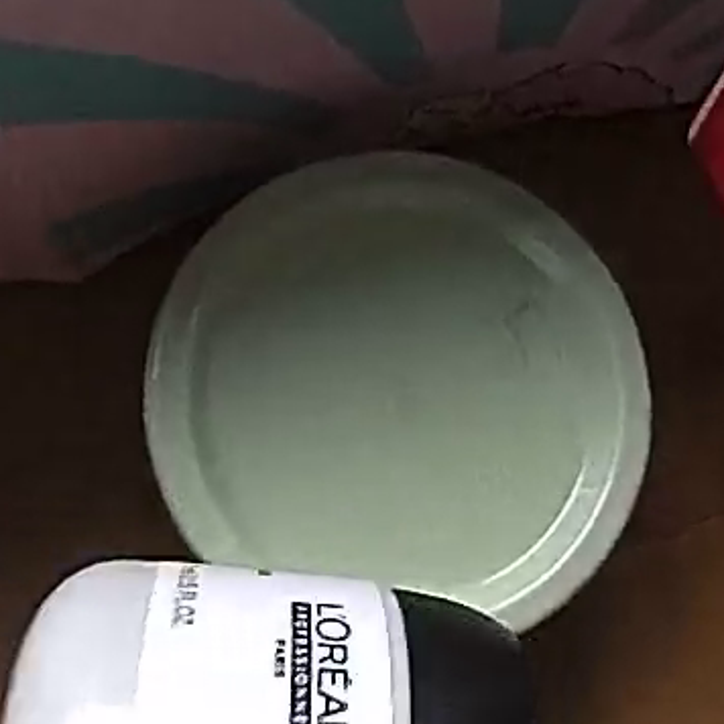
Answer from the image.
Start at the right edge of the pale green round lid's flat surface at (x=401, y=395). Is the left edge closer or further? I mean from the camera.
Closer.
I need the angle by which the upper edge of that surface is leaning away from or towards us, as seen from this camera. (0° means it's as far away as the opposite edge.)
Away by 7°.
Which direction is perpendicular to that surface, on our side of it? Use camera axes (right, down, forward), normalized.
[0.13, -0.15, -0.98]
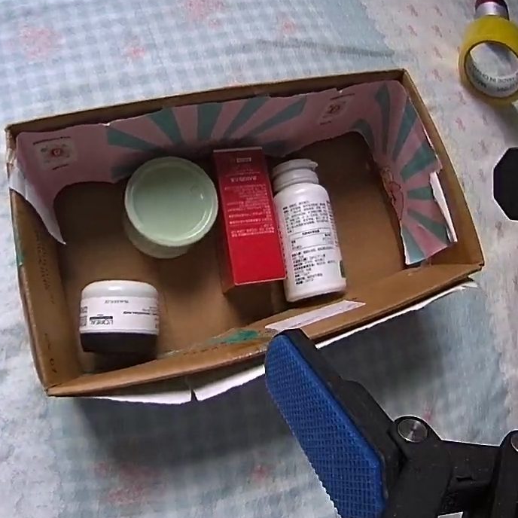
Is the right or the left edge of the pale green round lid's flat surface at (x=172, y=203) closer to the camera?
Left.
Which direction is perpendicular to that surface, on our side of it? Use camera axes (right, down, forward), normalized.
[0.32, -0.21, -0.92]
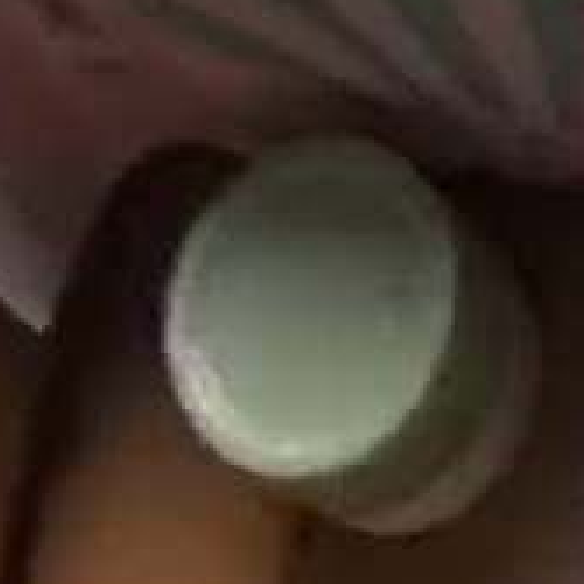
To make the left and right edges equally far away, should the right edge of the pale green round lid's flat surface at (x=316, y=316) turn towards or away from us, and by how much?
Turn it away from us by 31°.
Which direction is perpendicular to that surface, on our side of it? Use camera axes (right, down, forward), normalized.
[-0.49, -0.35, -0.80]
